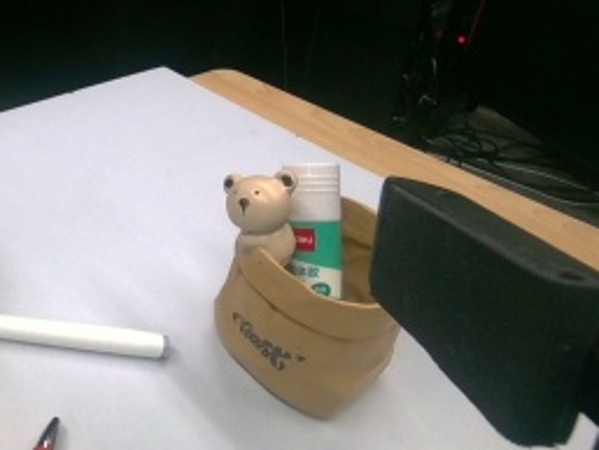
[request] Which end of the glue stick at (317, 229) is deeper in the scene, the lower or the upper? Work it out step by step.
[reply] Ends: upper (314, 164); lower (319, 296)
Axis, lower to upper (right, down, forward): (-0.02, -0.99, -0.13)
Result: the lower end
